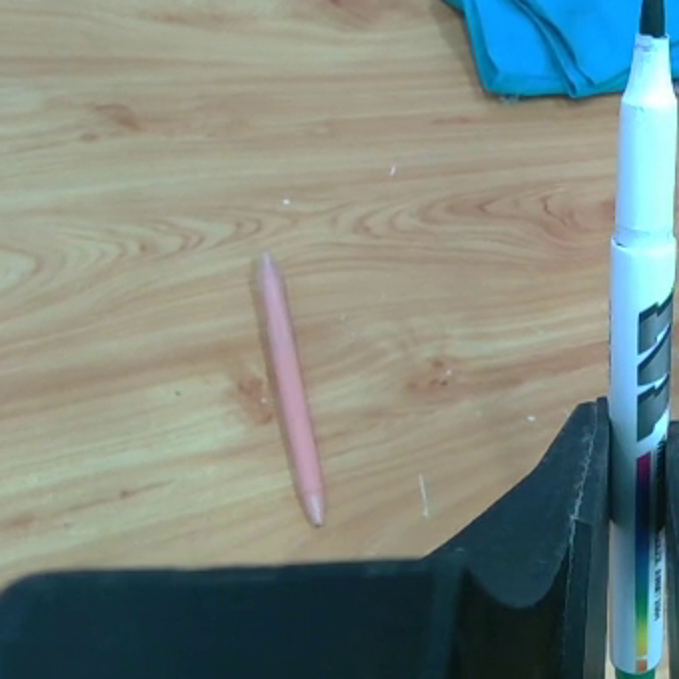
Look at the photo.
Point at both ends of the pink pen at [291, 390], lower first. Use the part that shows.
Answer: [317, 526] and [266, 254]
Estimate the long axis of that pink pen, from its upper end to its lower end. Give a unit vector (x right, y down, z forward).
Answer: (0.18, 0.90, -0.40)
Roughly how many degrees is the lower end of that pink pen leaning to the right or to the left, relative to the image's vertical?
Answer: Right by 11 deg
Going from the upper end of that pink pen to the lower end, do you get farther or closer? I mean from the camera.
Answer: Closer
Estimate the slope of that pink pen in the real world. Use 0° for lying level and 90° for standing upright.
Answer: 1 deg
